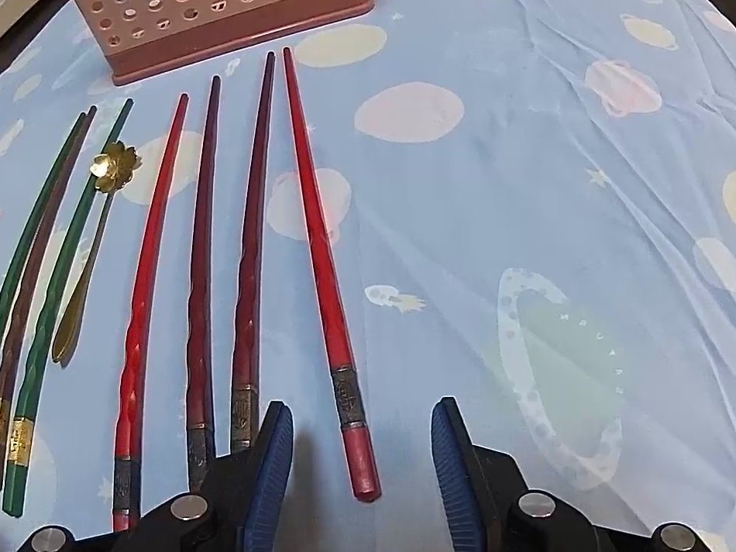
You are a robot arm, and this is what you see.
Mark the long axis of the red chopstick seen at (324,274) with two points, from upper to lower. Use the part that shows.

(285,47) and (369,501)

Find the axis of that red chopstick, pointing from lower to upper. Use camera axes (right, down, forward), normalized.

[-0.20, -0.80, 0.56]

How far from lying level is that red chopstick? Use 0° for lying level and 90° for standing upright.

0 deg.

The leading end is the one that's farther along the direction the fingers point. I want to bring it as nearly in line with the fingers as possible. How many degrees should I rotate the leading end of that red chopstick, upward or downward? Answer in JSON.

{"turn": "down", "degrees": 43}

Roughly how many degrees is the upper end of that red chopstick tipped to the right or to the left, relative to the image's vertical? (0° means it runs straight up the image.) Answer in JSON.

{"direction": "left", "degrees": 10}

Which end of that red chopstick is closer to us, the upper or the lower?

The lower end.

